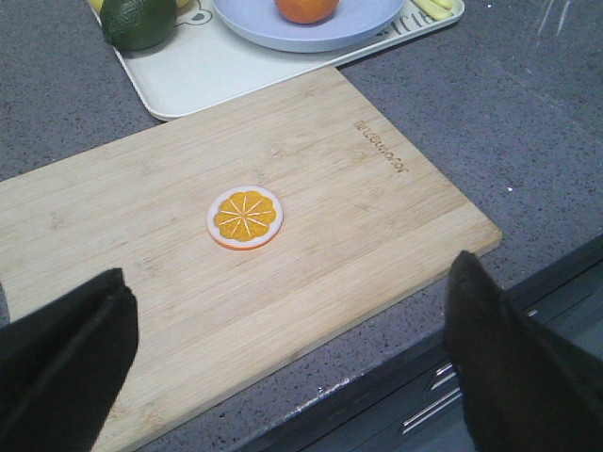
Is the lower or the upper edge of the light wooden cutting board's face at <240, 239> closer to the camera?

the lower edge

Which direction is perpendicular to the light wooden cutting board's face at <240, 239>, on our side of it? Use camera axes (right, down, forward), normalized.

x=-0.01, y=-0.57, z=-0.82

